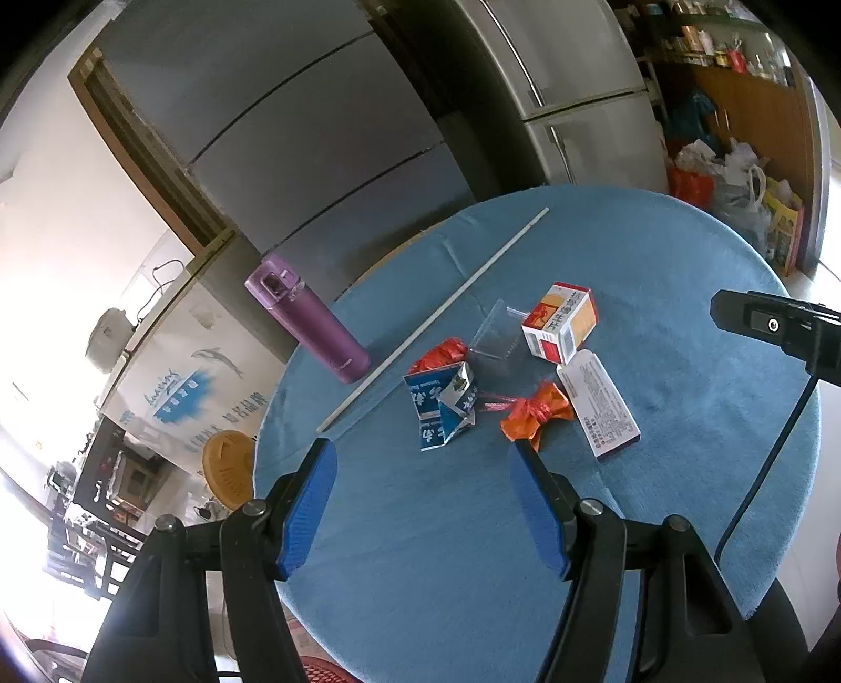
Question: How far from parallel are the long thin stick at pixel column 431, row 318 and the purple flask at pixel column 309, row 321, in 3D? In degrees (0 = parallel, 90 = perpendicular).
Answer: 90 degrees

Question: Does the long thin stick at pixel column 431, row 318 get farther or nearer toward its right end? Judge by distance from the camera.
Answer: Farther

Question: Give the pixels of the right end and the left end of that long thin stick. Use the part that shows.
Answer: column 548, row 208 and column 317, row 433

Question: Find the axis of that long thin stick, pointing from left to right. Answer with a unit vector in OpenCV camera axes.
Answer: (0.70, -0.69, 0.19)

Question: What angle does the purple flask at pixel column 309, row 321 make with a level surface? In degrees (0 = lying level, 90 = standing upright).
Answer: 90 degrees

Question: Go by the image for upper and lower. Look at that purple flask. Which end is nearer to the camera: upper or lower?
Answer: The upper end

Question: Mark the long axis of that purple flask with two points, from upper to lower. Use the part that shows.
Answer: column 257, row 265 and column 362, row 376

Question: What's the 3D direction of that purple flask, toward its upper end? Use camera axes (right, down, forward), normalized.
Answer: (-0.46, -0.64, -0.61)

